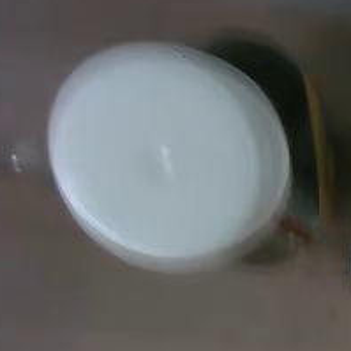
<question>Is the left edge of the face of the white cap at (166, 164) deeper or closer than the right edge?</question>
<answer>deeper</answer>
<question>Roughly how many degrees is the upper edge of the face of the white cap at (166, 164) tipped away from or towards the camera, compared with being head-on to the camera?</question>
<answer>towards by 3 degrees</answer>
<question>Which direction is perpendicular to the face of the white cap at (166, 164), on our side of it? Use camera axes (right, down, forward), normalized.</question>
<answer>(-0.32, 0.07, -0.95)</answer>
